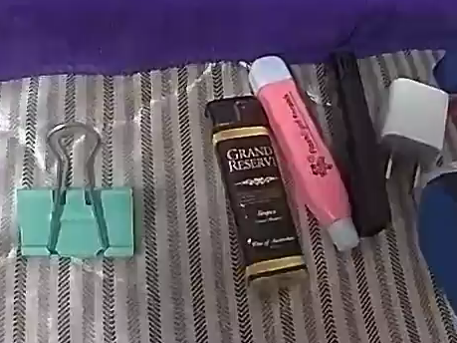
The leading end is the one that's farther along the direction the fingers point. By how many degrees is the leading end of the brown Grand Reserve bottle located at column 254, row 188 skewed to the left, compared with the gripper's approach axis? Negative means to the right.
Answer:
10
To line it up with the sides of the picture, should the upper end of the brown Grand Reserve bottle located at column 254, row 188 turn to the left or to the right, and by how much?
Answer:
Turn it to the right by 13 degrees
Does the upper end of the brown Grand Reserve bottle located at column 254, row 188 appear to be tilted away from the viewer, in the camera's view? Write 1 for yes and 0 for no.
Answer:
1
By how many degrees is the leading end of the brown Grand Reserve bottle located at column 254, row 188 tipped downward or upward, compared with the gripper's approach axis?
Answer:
Upward by 35 degrees
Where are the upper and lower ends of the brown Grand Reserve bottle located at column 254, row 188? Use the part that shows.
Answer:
column 232, row 95 and column 276, row 281
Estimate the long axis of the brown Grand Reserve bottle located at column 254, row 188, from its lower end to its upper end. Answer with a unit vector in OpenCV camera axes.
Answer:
x=-0.20, y=-0.90, z=0.38
